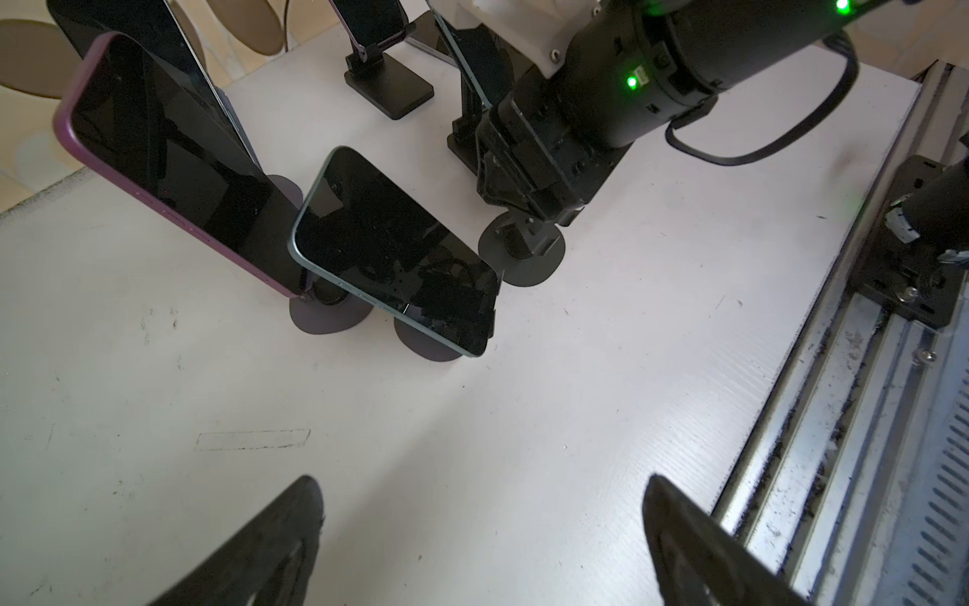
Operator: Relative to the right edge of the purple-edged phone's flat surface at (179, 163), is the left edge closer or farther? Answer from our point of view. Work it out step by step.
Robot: Normal (right, down, forward): x=0.98, y=-0.20, z=-0.08
Result: Closer
